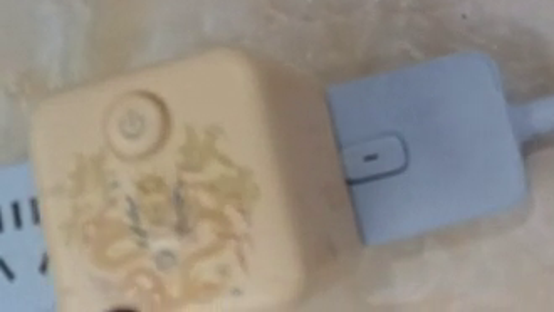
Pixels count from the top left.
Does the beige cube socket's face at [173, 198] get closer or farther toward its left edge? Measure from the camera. Farther
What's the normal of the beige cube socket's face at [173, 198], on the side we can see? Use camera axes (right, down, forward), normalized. (-0.29, -0.02, -0.96)
